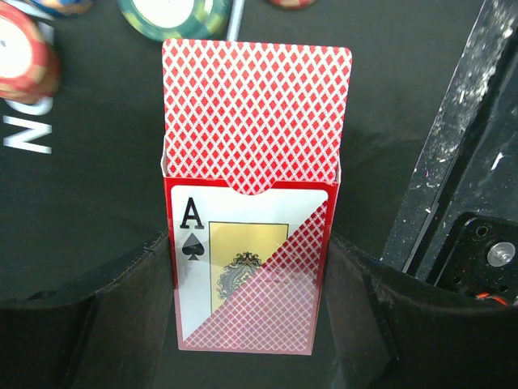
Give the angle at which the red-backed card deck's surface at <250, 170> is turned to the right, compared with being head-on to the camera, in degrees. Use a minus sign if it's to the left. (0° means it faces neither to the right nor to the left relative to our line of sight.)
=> 0
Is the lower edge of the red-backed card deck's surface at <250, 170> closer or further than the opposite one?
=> further
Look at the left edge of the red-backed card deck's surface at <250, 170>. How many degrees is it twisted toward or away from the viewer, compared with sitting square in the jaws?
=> 0°
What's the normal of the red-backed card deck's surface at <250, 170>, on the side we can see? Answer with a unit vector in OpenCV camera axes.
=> (0.02, 0.32, -0.95)
